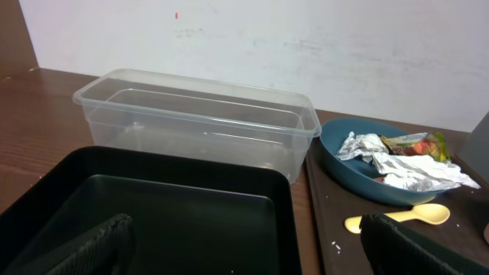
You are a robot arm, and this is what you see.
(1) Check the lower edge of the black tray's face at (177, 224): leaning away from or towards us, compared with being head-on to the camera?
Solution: towards us
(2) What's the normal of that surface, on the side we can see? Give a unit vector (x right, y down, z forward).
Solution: (0.12, -0.85, -0.52)
